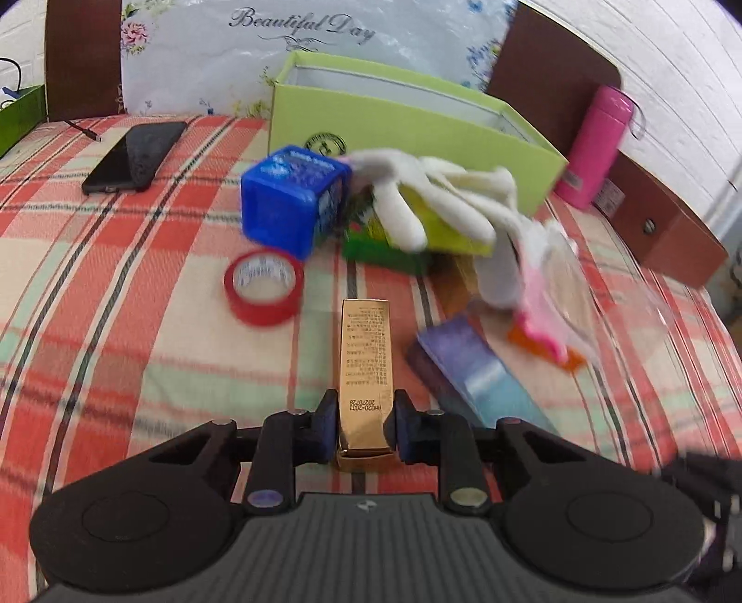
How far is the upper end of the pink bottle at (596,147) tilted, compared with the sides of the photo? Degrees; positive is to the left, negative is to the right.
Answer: -23
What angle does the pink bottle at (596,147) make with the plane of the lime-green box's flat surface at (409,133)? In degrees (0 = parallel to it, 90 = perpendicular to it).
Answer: 10 degrees
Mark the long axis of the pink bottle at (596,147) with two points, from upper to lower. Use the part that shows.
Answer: (618,89) and (570,204)
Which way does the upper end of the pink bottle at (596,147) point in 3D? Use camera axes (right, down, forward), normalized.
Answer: x=0.18, y=-0.72, z=-0.67
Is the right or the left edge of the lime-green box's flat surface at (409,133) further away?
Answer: the right edge
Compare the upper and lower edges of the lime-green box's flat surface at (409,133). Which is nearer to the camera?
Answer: the upper edge
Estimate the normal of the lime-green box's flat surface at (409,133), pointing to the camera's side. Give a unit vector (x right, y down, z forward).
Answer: x=0.08, y=0.80, z=-0.59
